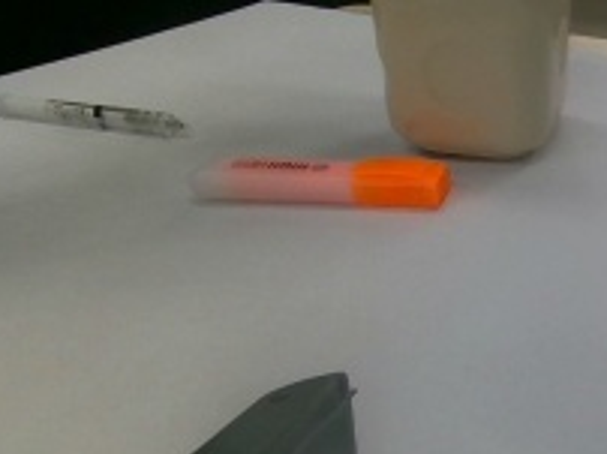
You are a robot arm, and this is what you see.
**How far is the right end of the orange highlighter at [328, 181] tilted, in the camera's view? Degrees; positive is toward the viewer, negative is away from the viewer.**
27

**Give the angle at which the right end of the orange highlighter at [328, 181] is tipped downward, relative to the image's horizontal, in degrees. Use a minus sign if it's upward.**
2

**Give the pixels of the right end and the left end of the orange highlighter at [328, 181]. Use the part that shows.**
[449, 185] and [192, 177]

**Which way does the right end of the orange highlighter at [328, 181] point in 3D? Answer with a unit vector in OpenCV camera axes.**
[0.88, 0.01, -0.48]

